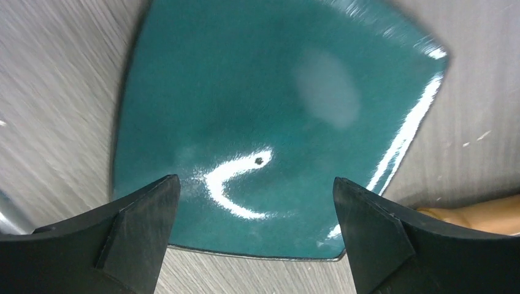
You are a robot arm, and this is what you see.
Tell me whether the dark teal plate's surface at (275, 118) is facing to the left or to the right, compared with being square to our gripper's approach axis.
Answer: right
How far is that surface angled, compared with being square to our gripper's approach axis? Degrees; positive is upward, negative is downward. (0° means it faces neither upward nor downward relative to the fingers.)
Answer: 25
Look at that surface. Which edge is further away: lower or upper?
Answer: lower
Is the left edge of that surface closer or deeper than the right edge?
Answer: closer
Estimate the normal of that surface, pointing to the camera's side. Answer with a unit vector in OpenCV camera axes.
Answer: [0.23, 0.41, -0.88]
